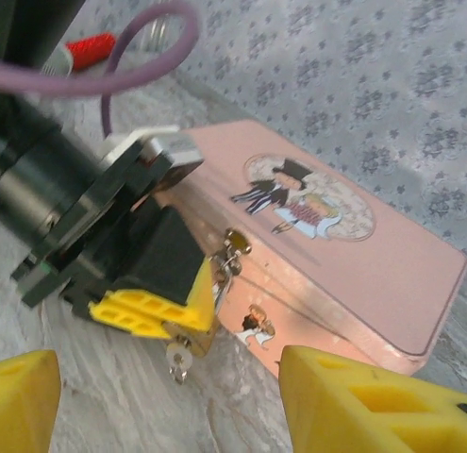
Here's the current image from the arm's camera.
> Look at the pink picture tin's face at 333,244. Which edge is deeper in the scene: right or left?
right
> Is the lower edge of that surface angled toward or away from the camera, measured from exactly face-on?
toward
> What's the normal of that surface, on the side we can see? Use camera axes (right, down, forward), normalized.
x=0.37, y=-0.74, z=-0.56
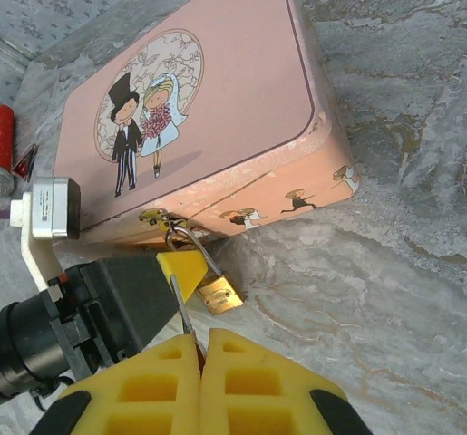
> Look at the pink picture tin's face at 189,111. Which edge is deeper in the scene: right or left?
left
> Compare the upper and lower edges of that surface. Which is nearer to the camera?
lower
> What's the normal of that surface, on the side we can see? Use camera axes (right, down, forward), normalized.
x=-0.52, y=-0.31, z=-0.80
